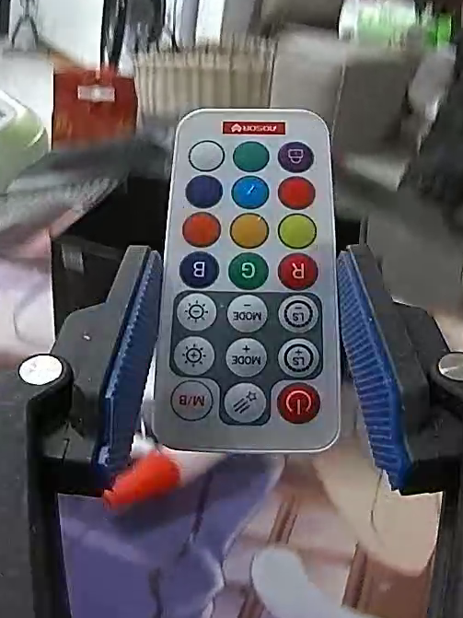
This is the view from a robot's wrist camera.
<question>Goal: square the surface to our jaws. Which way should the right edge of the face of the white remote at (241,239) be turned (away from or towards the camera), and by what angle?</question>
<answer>Turn it 2° away from the camera</answer>
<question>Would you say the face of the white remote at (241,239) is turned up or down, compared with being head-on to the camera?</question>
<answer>Up</answer>
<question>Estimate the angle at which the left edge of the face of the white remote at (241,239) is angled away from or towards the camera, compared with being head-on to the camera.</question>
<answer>3° away from the camera</answer>
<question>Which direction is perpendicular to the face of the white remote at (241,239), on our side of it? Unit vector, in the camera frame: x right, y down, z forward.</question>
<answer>(-0.06, -0.26, -0.96)</answer>
